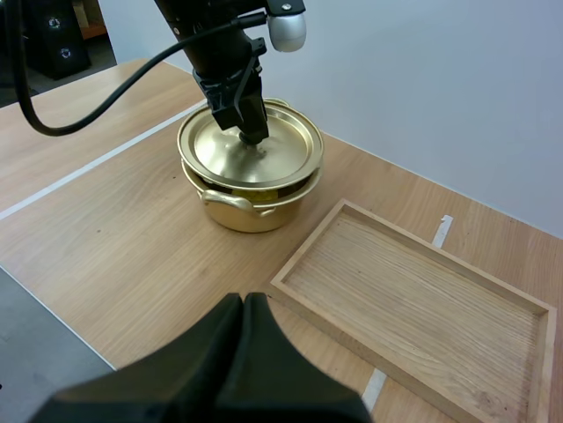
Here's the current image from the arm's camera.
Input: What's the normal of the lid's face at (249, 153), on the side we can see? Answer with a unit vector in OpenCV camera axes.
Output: (0.15, -0.63, -0.76)
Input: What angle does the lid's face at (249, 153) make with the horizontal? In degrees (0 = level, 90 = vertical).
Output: 6°
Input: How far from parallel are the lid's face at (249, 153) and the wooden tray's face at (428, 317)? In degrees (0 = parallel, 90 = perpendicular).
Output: 5°
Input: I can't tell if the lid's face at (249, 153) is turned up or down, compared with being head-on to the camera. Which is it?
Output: up
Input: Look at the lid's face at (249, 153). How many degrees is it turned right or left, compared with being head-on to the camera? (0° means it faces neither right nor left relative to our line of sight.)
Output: right by 7°
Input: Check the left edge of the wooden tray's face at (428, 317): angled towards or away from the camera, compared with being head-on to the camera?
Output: towards the camera
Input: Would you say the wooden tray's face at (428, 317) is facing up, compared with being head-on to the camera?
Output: yes
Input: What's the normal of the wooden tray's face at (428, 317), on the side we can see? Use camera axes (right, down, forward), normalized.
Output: (0.09, -0.68, -0.73)
